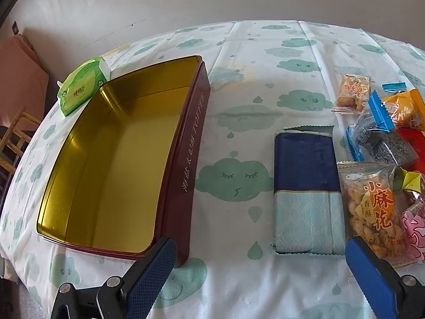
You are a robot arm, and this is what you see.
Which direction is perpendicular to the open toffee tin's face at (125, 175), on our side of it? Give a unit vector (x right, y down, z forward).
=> (-0.23, -0.57, -0.79)
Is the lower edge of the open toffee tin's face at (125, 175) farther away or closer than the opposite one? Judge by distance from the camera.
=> Closer
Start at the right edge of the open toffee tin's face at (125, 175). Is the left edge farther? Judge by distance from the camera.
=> Yes
